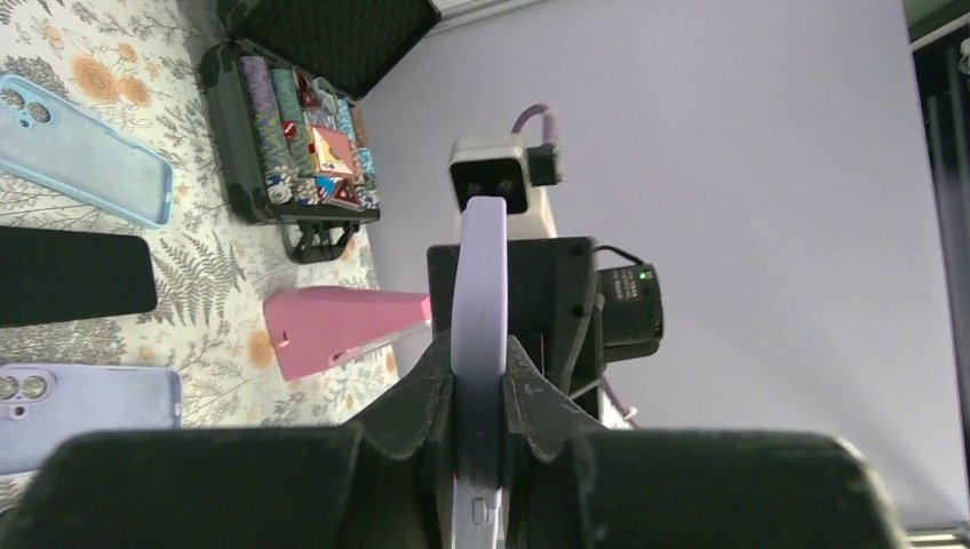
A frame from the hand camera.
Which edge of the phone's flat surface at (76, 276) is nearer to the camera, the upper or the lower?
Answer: the lower edge
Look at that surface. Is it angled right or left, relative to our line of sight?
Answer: right
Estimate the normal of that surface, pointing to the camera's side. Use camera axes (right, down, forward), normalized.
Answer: [0.97, -0.16, -0.20]
